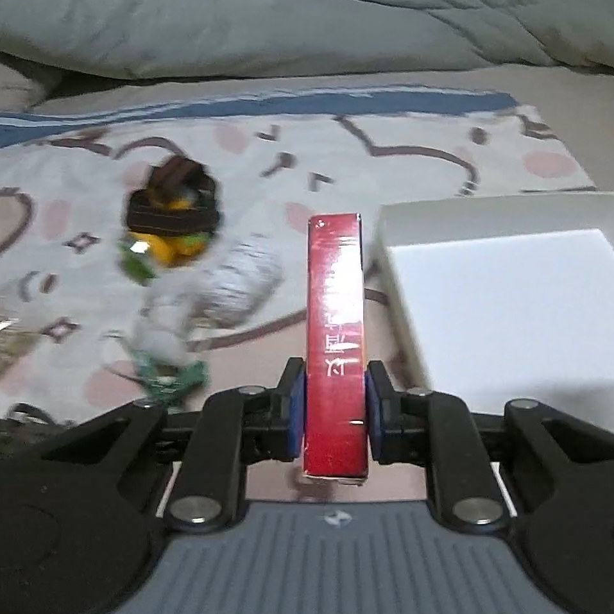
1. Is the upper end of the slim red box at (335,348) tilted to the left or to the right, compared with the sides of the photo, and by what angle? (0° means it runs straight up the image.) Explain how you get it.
Ends: upper (331,214); lower (339,482)
Result: 2 deg to the left
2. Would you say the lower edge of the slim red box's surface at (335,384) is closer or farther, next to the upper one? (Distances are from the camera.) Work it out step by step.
Normal (right, down, forward): x=-0.12, y=-0.32, z=-0.94
Result: closer
